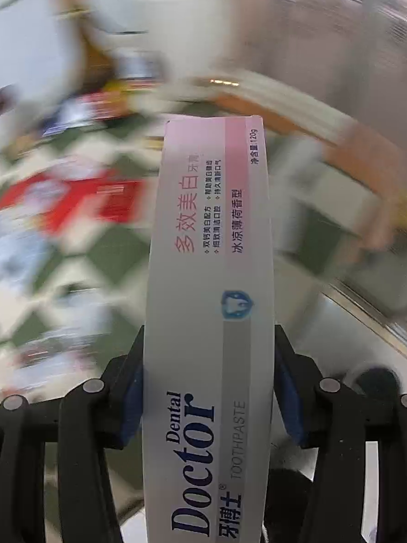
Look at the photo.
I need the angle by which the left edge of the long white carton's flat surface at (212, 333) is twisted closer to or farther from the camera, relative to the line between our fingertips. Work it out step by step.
Normal (right, down, forward): (-0.13, -0.25, -0.96)
Line between the fingertips: (1.00, 0.01, -0.01)
Result: 7° farther.
